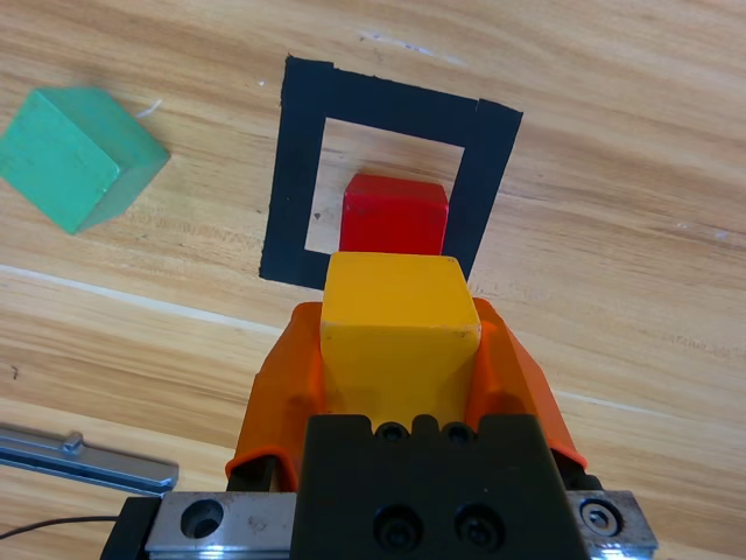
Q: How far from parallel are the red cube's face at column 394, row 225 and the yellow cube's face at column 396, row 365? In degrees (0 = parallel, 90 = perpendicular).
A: 3 degrees
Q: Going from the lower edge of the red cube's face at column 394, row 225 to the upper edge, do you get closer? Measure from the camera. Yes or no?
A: yes
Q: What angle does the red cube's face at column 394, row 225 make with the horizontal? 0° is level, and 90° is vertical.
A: 4 degrees
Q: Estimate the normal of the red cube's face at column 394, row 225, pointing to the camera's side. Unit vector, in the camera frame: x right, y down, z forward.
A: x=-0.04, y=0.43, z=-0.90
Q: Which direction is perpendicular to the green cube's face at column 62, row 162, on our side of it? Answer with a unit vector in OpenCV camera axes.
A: x=-0.06, y=0.37, z=-0.93
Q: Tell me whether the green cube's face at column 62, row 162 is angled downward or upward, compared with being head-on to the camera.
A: down
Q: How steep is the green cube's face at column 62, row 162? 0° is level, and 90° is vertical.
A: 1 degree
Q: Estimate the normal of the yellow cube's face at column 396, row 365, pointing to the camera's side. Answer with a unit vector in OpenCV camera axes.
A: x=0.00, y=0.46, z=-0.89
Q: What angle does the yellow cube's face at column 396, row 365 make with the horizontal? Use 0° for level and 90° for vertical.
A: 6 degrees
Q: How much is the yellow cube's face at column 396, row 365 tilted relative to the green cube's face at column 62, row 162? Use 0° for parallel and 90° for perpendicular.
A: 6 degrees
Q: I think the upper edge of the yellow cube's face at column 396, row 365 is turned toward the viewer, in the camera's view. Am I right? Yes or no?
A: yes
